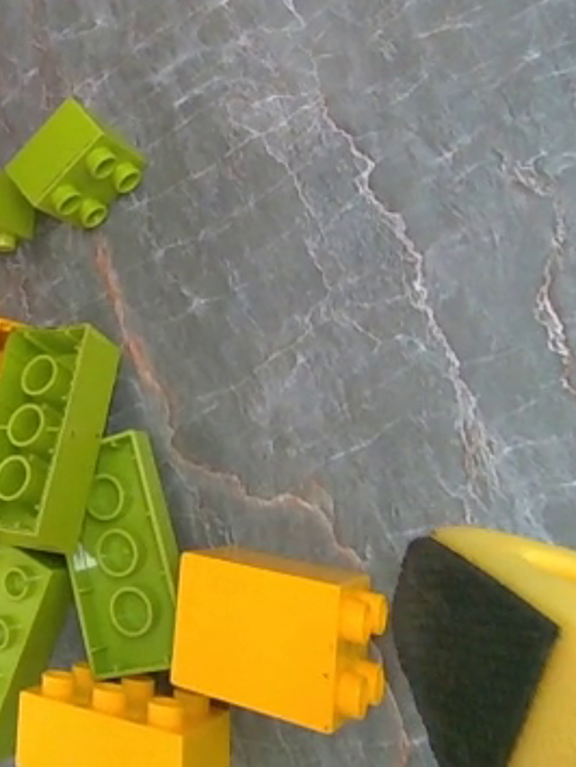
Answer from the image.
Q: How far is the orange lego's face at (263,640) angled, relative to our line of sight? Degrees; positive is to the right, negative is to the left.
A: -19
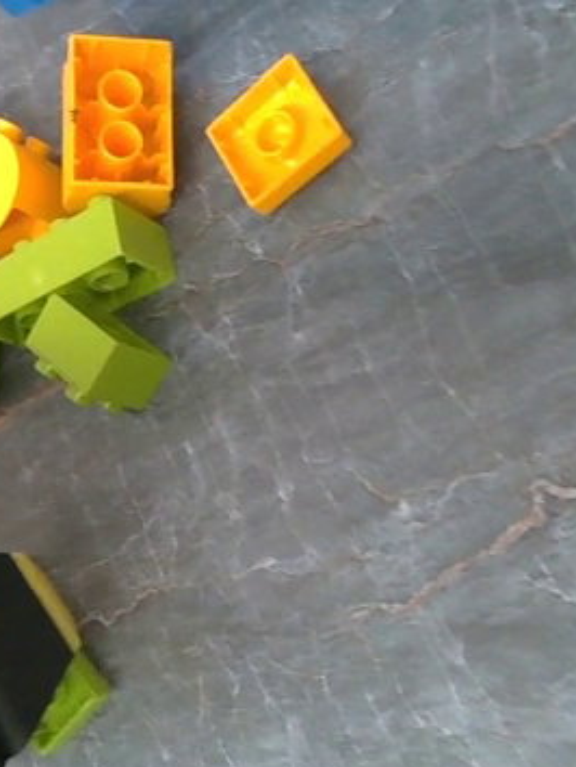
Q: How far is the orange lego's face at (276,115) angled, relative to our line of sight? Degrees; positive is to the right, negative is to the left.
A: -29
